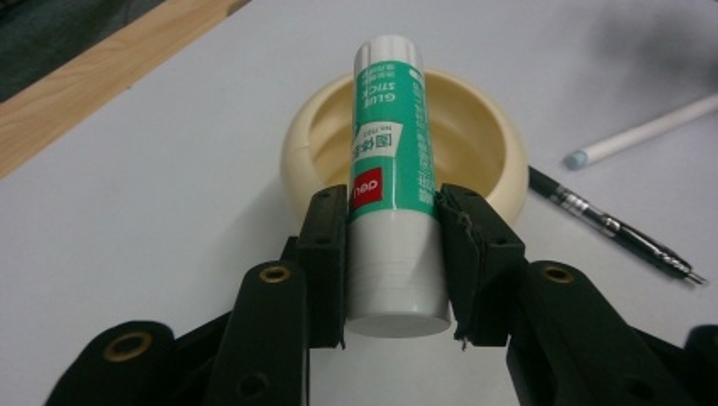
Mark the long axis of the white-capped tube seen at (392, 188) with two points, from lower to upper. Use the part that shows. (393, 335) and (390, 35)
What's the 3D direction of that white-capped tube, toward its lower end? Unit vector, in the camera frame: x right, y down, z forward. x=-0.03, y=0.89, z=-0.46
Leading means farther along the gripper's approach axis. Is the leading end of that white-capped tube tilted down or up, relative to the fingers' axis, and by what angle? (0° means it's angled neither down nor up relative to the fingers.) 45 deg up
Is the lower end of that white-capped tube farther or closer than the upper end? Closer
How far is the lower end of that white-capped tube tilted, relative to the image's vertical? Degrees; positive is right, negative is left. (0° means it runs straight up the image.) 1
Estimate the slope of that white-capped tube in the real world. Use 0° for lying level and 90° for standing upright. 2 deg
